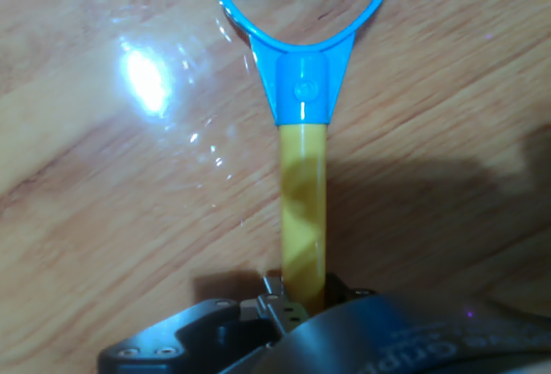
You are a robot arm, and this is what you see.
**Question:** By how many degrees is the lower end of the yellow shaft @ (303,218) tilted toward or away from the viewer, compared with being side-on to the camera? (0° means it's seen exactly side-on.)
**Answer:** away by 5 deg

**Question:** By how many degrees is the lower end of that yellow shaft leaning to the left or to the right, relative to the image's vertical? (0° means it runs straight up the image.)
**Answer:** 0 deg

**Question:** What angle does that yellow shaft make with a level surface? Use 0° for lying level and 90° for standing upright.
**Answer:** 7 deg

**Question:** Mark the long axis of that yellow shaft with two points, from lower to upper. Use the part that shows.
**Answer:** (304,314) and (303,124)

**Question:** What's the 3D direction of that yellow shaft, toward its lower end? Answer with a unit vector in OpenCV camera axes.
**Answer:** x=0.00, y=1.00, z=0.02

